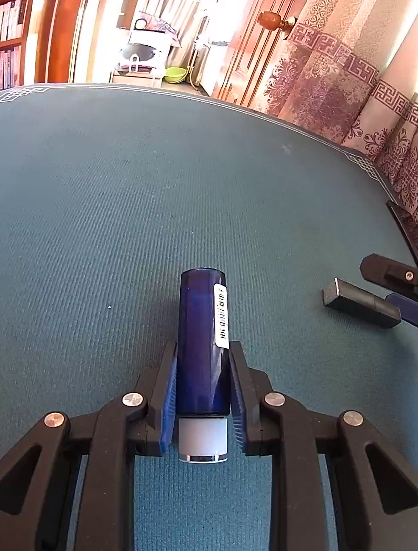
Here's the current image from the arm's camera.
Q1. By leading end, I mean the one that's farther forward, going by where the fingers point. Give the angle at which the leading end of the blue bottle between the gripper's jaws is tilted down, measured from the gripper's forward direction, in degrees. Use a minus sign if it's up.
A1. -52

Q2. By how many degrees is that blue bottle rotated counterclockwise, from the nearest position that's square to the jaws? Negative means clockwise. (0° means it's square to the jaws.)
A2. -1

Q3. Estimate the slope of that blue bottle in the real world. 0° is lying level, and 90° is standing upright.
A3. 10°

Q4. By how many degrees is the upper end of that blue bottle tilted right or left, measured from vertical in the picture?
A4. right by 1°

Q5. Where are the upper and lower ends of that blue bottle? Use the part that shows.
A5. <205, 268> and <201, 463>

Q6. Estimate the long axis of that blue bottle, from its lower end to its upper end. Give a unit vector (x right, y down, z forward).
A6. (0.01, -0.91, 0.41)

